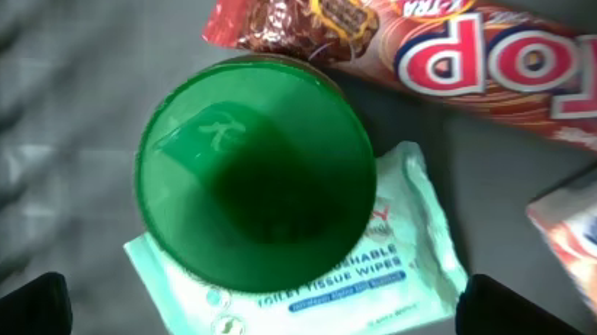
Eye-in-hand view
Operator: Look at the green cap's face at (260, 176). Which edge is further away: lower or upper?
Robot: lower
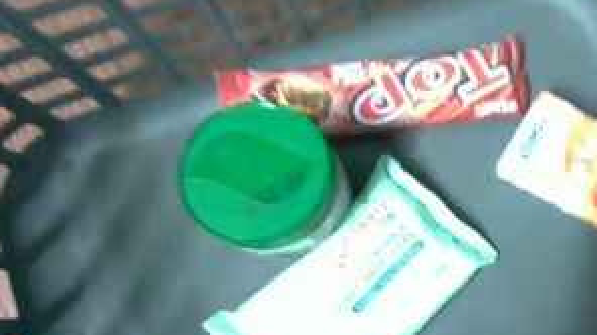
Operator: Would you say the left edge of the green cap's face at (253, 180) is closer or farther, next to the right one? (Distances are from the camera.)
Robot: farther
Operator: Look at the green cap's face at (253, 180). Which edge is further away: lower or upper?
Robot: upper
